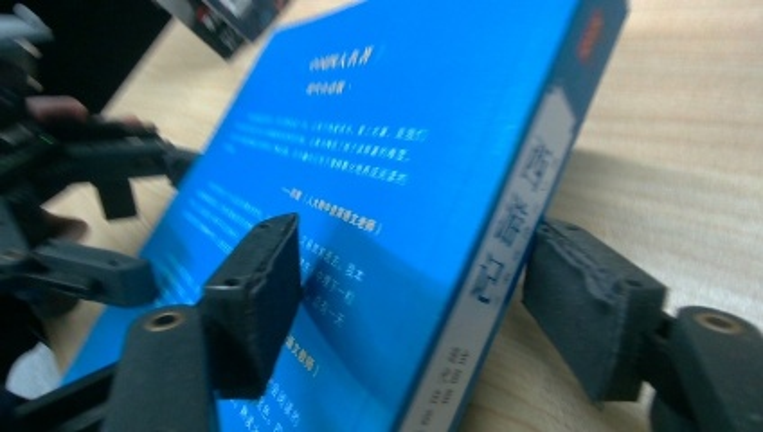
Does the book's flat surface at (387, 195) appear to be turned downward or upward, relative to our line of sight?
up
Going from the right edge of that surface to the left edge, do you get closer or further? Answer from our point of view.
further
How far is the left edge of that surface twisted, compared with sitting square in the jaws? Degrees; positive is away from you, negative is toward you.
37
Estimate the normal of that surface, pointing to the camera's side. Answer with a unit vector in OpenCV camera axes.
(-0.59, -0.38, -0.71)
